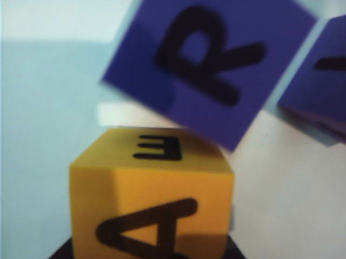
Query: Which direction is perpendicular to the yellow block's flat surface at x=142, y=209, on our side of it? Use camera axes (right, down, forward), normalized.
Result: [0.05, 0.27, -0.96]
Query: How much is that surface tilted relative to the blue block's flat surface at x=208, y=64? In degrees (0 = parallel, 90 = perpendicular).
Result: 6°
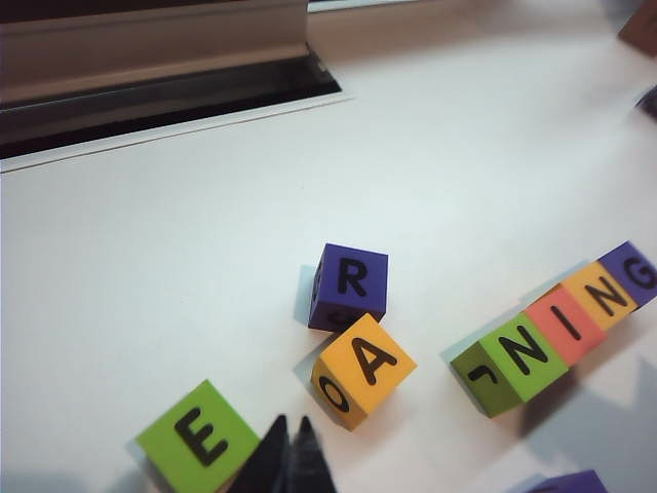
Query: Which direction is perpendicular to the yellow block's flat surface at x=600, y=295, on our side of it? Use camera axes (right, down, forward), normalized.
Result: [0.20, -0.54, -0.82]
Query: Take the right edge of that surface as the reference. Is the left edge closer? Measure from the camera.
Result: yes
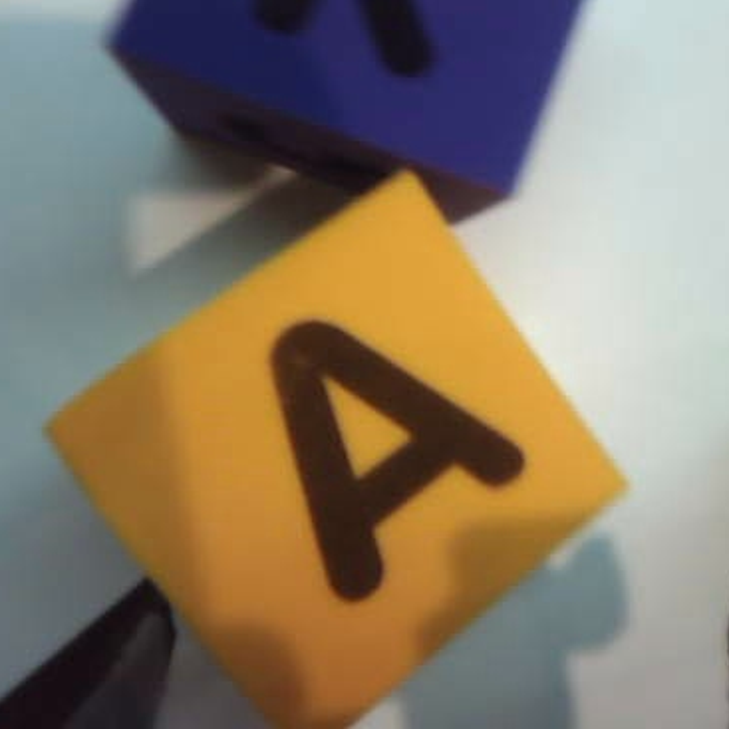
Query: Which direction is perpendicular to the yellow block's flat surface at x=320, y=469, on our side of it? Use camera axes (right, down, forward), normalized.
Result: [0.05, 0.06, -1.00]
